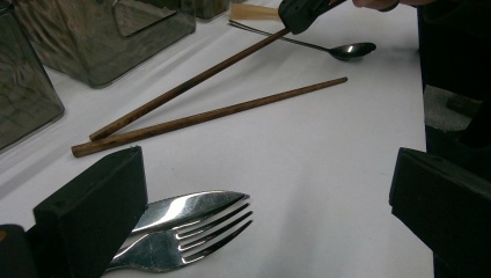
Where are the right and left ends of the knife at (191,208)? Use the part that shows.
(247,193) and (129,224)
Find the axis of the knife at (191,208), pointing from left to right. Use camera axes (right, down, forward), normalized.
[0.93, -0.18, 0.33]
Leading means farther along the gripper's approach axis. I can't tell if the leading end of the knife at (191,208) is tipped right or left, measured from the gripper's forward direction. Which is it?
right
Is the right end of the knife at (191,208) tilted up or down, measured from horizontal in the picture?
up
